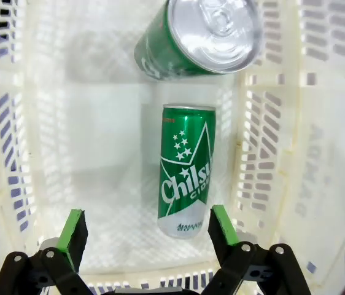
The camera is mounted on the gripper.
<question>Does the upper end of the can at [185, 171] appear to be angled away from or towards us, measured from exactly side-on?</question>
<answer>Towards us</answer>
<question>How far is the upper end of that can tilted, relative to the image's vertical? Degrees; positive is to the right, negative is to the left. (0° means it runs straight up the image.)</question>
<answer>5</answer>
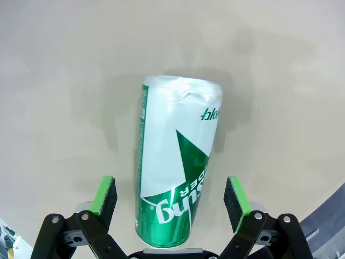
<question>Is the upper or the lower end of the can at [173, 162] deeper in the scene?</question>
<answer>The lower end</answer>
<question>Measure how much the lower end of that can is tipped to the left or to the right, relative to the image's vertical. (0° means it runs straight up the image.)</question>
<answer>8 deg to the left</answer>
